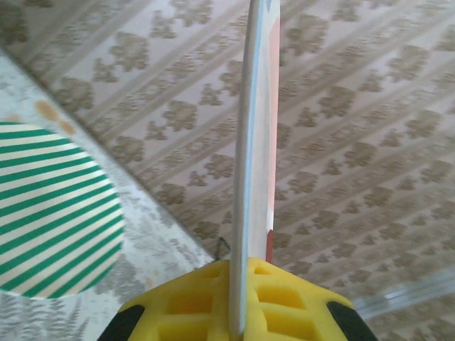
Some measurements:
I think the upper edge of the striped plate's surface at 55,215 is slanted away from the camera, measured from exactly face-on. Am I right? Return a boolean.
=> True
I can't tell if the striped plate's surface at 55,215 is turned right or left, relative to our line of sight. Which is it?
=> Right
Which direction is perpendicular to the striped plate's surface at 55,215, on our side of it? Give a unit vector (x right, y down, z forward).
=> (0.84, -0.46, -0.29)
